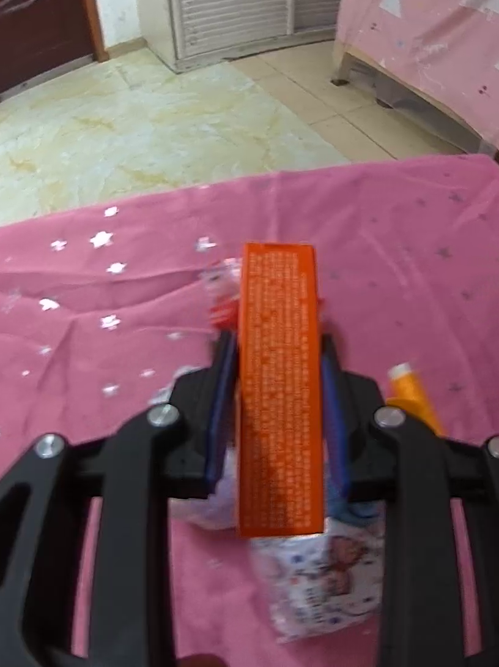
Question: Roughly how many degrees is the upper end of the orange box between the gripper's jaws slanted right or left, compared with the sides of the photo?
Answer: 1° right

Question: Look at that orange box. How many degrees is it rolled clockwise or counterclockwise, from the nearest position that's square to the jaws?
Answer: 2° clockwise

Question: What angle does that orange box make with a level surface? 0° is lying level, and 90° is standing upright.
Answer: 11°

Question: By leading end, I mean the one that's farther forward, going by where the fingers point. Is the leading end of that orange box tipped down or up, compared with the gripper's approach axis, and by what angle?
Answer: 49° up

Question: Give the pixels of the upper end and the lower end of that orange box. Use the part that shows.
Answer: [282, 243] and [277, 538]

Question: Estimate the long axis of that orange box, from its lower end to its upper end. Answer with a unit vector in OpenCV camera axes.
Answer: [0.04, -0.97, 0.24]

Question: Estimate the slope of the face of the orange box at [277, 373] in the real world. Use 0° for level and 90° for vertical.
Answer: 10°

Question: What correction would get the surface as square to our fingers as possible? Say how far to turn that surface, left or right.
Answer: turn it 1° left

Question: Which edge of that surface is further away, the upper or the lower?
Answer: upper

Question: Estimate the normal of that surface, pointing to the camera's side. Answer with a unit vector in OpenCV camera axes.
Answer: [-0.03, -0.26, -0.97]

